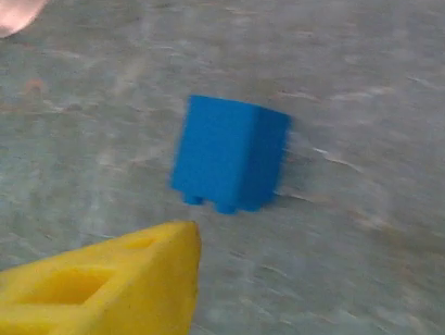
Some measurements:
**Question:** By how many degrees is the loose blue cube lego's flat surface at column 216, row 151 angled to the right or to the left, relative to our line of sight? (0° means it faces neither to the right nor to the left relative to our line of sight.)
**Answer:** 36° to the left

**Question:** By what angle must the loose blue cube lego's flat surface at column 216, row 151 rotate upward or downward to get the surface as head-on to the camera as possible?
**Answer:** turn it 6° downward

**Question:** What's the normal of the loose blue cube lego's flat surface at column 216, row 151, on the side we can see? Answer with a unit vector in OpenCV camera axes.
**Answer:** (-0.58, -0.05, -0.81)

